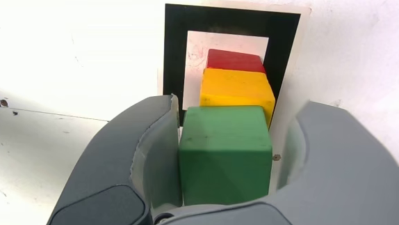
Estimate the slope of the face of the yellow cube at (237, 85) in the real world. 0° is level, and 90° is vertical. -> 89°
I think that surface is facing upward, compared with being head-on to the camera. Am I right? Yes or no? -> yes
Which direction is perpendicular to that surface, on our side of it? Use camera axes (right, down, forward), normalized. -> [0.07, -0.88, -0.48]
